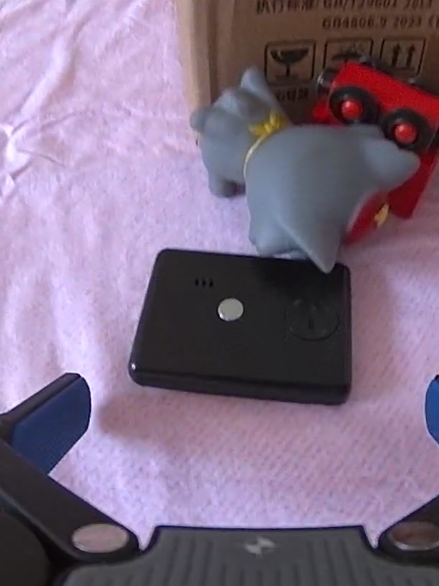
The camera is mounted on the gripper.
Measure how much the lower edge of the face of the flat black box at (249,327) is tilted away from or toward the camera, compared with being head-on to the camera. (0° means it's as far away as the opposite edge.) toward by 31 degrees
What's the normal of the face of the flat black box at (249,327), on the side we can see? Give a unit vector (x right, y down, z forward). [-0.03, -0.57, -0.82]
